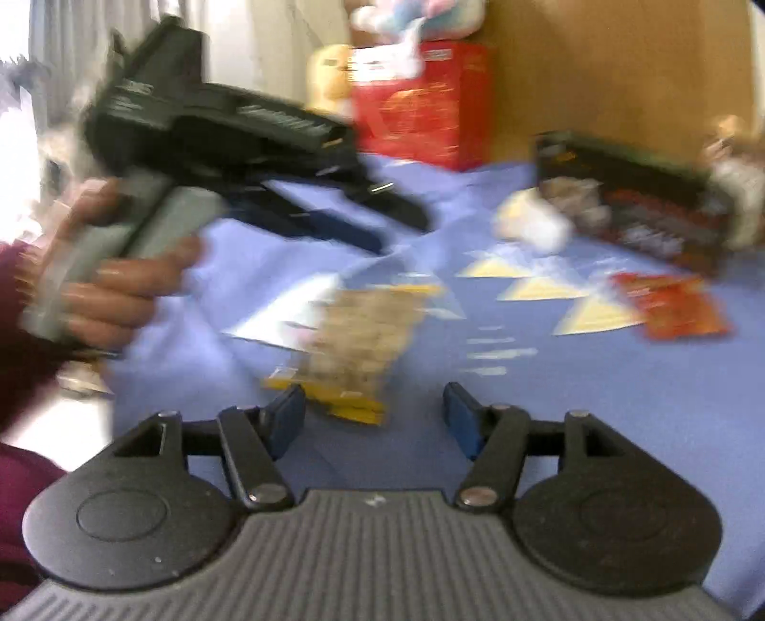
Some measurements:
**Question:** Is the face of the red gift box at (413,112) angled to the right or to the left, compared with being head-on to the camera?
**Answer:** left

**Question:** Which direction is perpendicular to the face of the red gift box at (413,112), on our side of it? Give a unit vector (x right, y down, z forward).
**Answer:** (-0.69, 0.45, -0.56)

